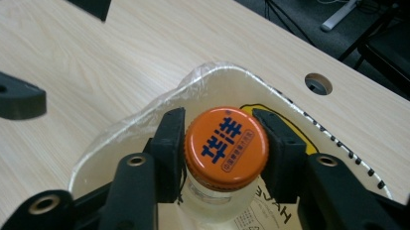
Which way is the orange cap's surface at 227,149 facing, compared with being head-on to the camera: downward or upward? Upward.
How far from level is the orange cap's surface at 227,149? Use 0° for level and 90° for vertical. 9 degrees.
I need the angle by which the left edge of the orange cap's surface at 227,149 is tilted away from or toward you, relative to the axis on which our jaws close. 0 degrees.
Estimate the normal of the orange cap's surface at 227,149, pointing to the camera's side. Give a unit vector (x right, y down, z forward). x=0.03, y=-0.38, z=-0.92
